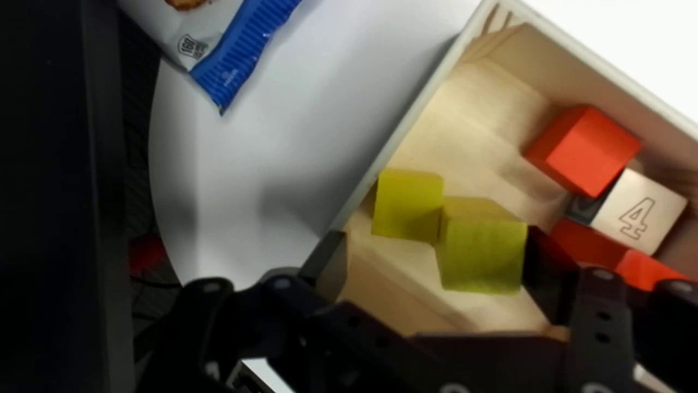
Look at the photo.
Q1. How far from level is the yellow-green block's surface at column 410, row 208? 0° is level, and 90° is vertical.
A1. 2°

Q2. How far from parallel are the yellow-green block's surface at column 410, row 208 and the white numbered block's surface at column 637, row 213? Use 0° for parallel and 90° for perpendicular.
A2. 6°

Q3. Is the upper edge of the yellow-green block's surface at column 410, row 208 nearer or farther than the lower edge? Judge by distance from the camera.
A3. nearer

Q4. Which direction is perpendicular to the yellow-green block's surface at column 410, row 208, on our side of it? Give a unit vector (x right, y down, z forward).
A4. [-0.06, 0.15, -0.99]

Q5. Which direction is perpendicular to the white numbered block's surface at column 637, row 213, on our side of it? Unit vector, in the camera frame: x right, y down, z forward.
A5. [-0.16, 0.12, -0.98]

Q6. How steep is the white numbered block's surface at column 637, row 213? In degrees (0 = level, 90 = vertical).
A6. 5°

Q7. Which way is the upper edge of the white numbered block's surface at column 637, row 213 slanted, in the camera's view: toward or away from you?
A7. toward

